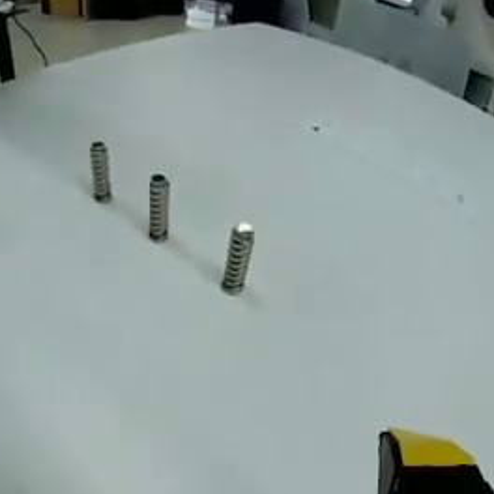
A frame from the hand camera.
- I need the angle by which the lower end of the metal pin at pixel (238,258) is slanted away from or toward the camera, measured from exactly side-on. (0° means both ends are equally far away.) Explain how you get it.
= Ends: lower (230,293); upper (245,223)
Axis, upper to lower (right, down, forward): (-0.16, 0.73, 0.66)
Result: 44° away from the camera
